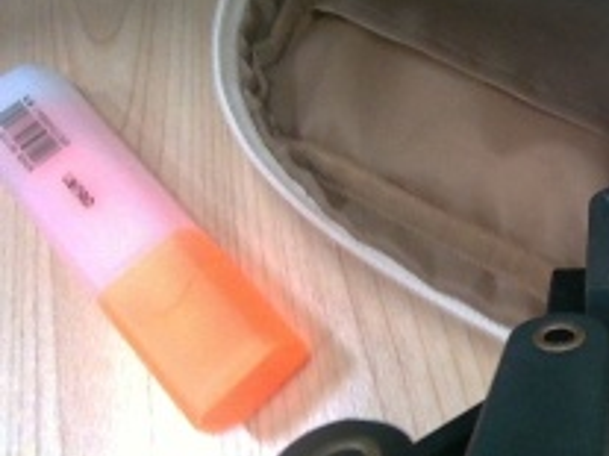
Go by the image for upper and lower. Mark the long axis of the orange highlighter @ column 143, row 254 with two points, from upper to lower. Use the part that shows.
column 1, row 75 and column 261, row 407
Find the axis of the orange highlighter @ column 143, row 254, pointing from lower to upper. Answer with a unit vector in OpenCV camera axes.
x=-0.52, y=-0.61, z=0.60
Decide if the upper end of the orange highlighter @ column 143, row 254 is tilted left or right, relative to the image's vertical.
left
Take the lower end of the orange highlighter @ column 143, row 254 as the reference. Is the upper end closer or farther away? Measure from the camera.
farther away
